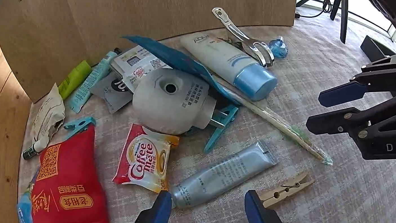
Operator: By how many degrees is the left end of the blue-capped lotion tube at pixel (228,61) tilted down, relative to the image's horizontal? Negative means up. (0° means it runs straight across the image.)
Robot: -34
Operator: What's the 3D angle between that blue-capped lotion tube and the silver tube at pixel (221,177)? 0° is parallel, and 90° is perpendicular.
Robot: 80 degrees
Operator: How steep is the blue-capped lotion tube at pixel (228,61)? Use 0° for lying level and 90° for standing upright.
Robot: 2 degrees
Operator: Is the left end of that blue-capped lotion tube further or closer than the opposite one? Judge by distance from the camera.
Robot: further
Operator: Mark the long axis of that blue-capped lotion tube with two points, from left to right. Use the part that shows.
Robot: (183,35) and (270,93)
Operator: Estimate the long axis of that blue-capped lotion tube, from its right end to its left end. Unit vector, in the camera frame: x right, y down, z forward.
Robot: x=-0.60, y=-0.61, z=0.51
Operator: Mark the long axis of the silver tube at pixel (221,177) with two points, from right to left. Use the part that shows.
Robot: (271,149) and (170,203)
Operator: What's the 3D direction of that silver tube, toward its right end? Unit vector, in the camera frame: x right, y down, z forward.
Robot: x=0.89, y=-0.37, z=0.26
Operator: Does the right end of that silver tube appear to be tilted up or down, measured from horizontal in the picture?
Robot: up
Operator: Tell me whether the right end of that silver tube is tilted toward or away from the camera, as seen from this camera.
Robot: away
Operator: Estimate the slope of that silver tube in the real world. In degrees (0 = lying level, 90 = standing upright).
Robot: 4 degrees
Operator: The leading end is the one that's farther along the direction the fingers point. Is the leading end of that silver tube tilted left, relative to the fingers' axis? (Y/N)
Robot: N
